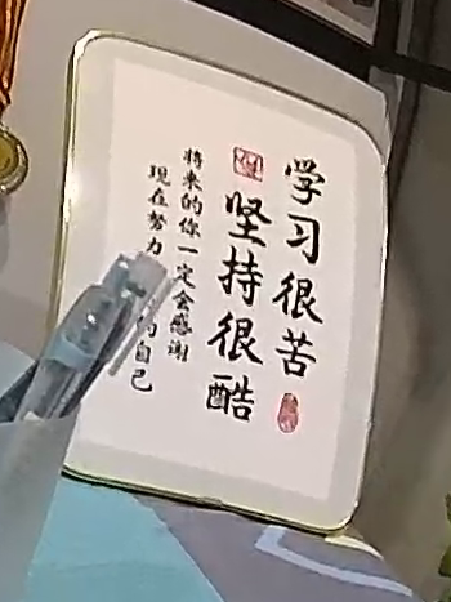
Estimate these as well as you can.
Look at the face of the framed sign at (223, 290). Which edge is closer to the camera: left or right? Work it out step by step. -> Normal (right, down, forward): [0.44, -0.13, -0.89]
Result: Left
